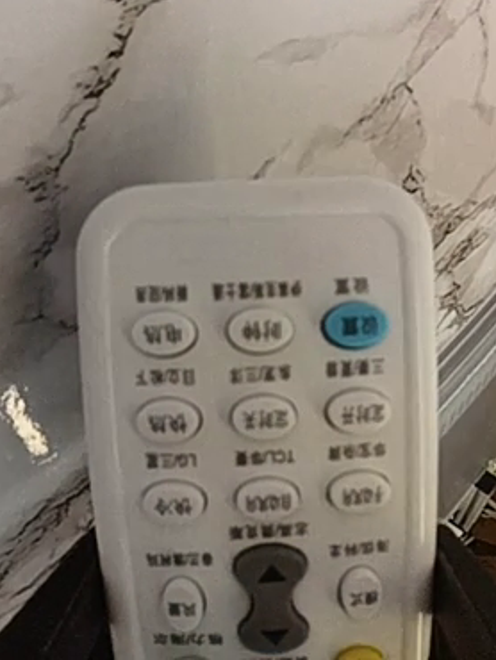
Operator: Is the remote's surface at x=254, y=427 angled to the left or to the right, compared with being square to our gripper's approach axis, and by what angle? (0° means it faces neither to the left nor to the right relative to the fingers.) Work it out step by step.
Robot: Normal (right, down, forward): x=0.05, y=0.04, z=-1.00
Fingers: x=0.03, y=-0.53, z=0.85
Result: To the right by 6 degrees.
